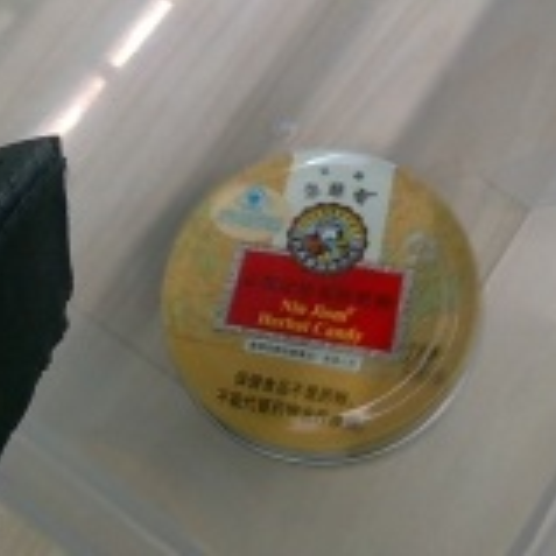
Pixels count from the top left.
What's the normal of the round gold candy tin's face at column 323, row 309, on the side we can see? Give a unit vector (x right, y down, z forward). [-0.03, -0.08, -1.00]
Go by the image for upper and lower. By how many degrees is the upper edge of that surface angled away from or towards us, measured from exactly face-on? 3 deg away.
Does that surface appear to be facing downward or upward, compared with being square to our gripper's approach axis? Up.
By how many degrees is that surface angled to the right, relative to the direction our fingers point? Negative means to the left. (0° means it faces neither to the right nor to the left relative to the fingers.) -2
